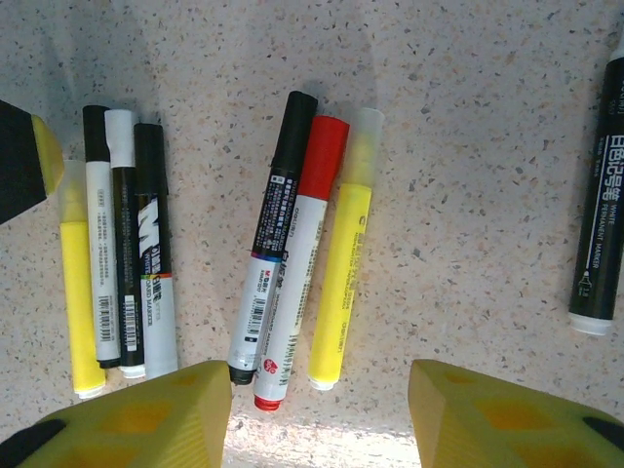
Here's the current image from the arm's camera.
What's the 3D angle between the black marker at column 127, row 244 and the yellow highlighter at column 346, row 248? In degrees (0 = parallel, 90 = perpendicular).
13°

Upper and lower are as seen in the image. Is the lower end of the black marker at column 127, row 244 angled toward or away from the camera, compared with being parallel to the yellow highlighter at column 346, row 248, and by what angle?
Toward by 7°

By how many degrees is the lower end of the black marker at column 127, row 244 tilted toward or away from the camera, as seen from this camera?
Toward by 1°

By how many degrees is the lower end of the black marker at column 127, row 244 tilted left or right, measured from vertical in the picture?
Right by 3°

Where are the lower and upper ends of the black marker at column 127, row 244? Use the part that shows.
column 134, row 378 and column 120, row 110

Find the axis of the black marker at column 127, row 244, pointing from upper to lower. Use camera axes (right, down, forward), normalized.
[0.06, 1.00, -0.02]

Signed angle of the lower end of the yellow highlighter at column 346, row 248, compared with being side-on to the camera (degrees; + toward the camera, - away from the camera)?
-2

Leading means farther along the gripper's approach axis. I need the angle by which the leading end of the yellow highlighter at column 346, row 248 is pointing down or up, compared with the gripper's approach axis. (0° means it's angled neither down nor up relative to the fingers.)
Up by 65°

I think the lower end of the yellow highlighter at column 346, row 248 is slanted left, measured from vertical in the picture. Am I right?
Yep

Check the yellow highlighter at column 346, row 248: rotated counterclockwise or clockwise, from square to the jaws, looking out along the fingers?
Clockwise

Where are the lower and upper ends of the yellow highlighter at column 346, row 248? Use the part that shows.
column 322, row 390 and column 369, row 108

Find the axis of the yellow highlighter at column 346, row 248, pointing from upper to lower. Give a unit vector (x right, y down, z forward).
[-0.16, 0.99, 0.01]

